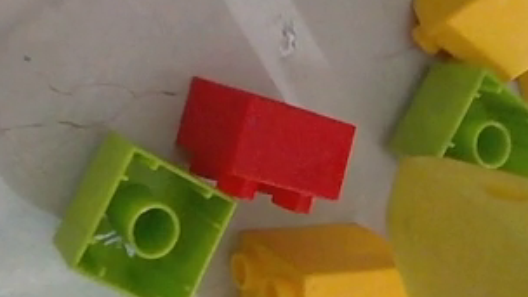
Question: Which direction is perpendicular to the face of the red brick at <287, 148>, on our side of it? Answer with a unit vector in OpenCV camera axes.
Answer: x=0.45, y=0.21, z=-0.87

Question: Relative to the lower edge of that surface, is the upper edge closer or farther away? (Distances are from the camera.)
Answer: Closer

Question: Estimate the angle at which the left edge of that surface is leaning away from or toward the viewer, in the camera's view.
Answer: 29° toward the viewer

